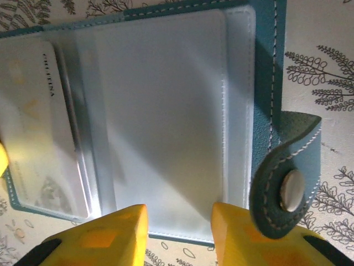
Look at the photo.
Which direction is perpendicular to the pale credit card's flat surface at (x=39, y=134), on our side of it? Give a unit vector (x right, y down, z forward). x=-0.35, y=0.25, z=-0.90
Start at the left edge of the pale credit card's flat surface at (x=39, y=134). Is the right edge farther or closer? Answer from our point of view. closer
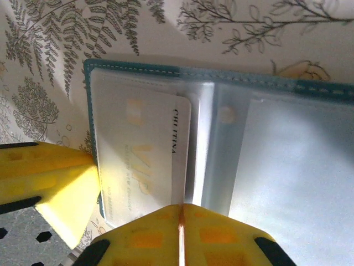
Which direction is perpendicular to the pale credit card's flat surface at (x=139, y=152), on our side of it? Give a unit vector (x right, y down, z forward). x=-0.53, y=0.28, z=-0.80
